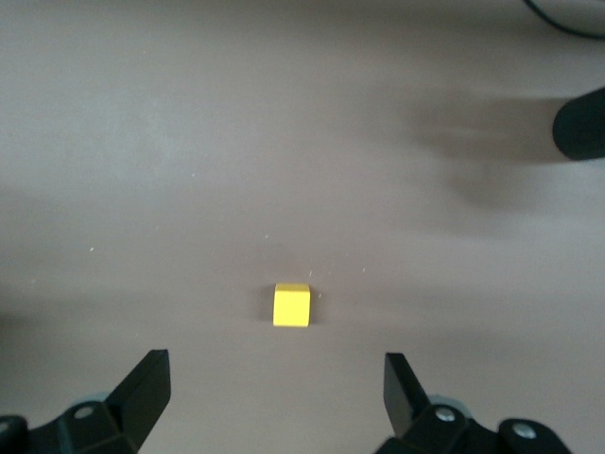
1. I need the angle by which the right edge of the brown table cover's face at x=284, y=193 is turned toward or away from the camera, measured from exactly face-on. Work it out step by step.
Normal (right, down, forward): x=0.00, y=0.07, z=-1.00
Result: Toward by 3 deg
